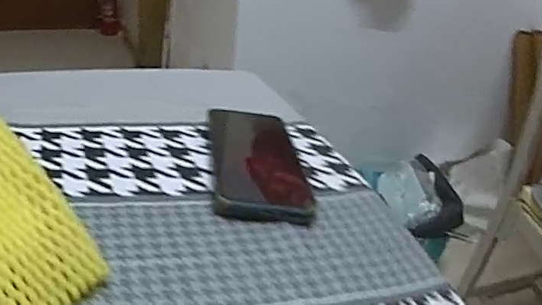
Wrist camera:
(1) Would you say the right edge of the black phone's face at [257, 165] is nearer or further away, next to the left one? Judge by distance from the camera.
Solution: Further away.
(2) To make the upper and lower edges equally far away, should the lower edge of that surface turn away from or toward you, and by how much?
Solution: Turn it away from me by 62°.
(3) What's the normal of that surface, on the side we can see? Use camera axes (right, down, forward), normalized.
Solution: x=0.19, y=-0.88, z=-0.44
